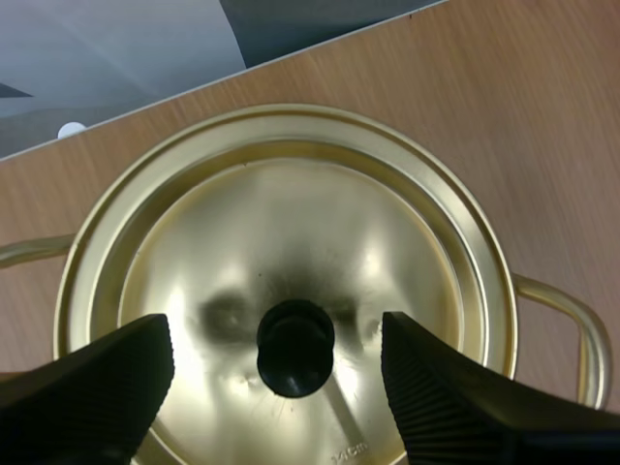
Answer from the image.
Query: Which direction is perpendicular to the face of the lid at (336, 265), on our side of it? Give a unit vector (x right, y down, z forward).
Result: [0.00, 0.01, -1.00]
